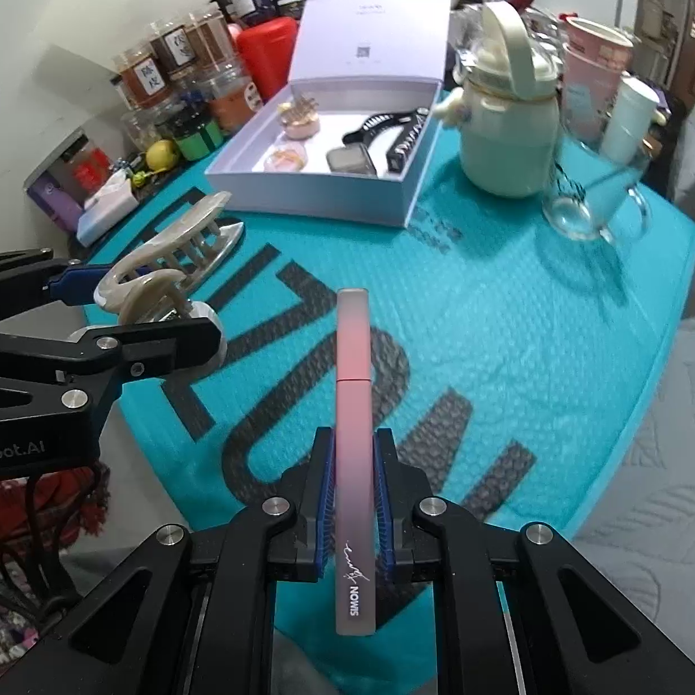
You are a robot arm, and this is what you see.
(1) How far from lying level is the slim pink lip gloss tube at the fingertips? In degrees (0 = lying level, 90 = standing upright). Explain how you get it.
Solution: Ends: upper (353, 289); lower (357, 635)
Axis, lower to upper (right, down, forward): (0.00, -0.91, 0.41)
Up: (-0.18, -0.40, -0.90)
Result: 0 deg.
